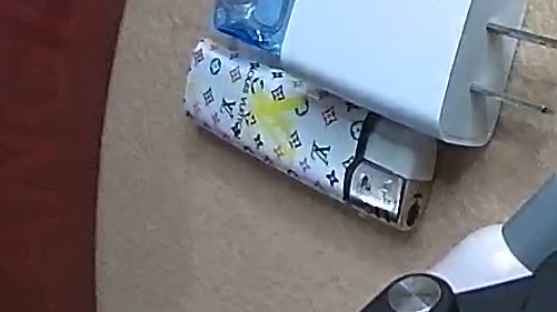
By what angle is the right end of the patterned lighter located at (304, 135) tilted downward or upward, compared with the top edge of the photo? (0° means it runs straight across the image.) Downward by 29°.
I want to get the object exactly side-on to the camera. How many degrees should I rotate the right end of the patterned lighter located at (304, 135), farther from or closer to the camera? Turn it farther from the camera by 41°.
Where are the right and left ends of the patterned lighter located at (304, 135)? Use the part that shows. (427, 196) and (188, 63)
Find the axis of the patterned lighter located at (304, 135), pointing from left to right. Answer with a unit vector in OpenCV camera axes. (0.67, 0.35, -0.66)
